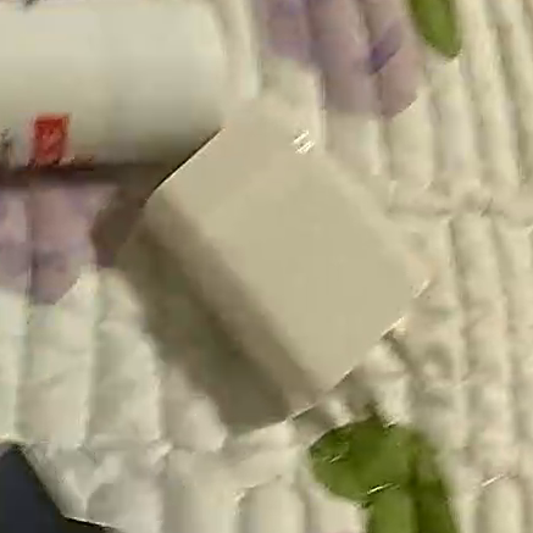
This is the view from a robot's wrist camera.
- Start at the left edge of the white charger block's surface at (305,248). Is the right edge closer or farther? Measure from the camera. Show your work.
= Normal (right, down, forward): x=0.28, y=-0.31, z=-0.91
Result: farther
